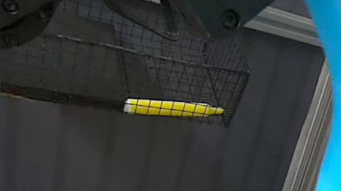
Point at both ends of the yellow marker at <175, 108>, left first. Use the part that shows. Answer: <123, 105> and <223, 110>
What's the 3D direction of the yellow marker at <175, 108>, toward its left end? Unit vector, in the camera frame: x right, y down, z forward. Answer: [-0.95, -0.03, -0.30]
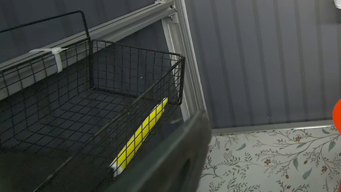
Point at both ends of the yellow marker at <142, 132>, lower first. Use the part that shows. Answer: <111, 175> and <167, 98>
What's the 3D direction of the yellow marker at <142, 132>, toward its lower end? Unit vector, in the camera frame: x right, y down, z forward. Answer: [-0.33, 0.51, -0.79]
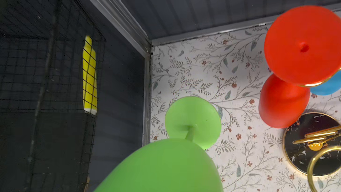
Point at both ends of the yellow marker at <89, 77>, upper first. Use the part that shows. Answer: <88, 35> and <90, 114>
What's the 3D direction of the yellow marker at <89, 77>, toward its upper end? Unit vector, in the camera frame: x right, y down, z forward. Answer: [-0.09, -0.85, 0.51]
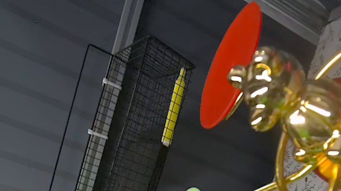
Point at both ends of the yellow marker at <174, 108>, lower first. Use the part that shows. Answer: <164, 145> and <184, 68>
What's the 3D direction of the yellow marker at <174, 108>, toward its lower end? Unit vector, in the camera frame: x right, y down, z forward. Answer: [-0.27, 0.91, -0.31]
